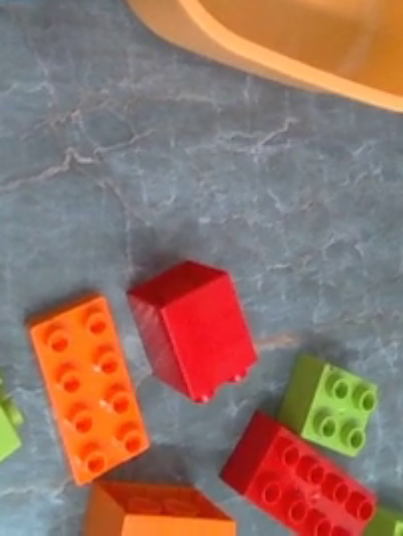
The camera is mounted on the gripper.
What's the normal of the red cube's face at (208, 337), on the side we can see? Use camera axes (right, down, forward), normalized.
[0.49, 0.14, -0.86]
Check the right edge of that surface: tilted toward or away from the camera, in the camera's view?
away from the camera
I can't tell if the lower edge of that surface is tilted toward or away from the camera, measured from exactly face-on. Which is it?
away from the camera
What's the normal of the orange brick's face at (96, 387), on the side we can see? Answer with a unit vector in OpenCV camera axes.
[0.47, 0.15, -0.87]
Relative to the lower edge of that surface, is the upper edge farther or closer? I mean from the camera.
closer
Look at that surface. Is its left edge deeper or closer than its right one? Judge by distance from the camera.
closer
